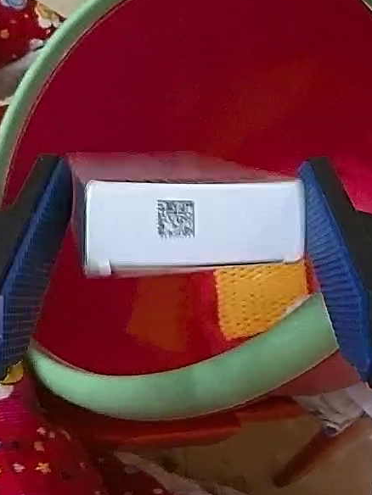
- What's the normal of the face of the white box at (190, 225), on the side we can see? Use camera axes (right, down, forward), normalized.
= x=0.13, y=0.09, z=-0.99
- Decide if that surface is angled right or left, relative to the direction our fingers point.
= Right
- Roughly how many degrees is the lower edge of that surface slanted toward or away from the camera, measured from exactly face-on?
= Away by 3 degrees
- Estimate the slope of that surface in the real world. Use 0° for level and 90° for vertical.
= 42 degrees
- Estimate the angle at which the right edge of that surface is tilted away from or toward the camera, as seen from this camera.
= Away by 8 degrees
